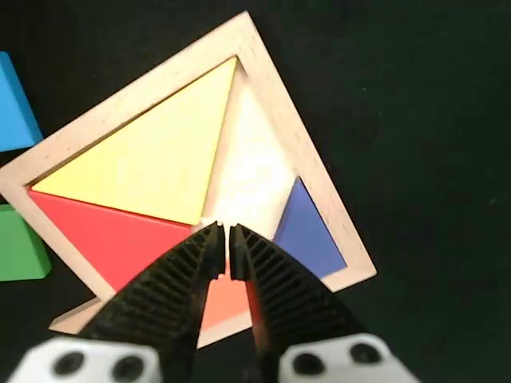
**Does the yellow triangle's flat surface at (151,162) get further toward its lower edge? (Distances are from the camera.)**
yes

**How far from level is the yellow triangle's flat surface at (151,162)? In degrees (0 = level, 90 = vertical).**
1 deg

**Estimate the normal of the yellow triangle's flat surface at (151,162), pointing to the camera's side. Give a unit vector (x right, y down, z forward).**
x=0.02, y=0.41, z=-0.91

